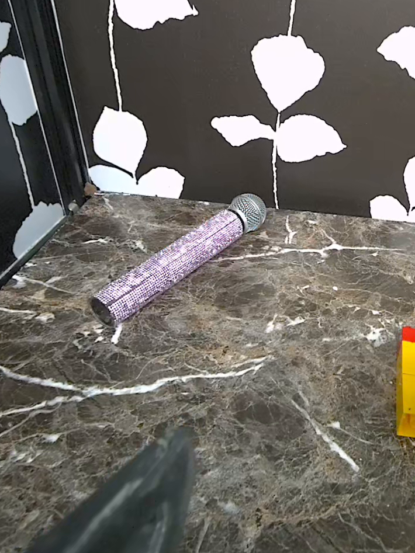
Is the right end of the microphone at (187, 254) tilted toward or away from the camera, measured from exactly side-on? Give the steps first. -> Ends: right (263, 201); left (97, 317)
Axis, left to right (right, down, forward): (0.67, -0.54, 0.51)
Result: away from the camera
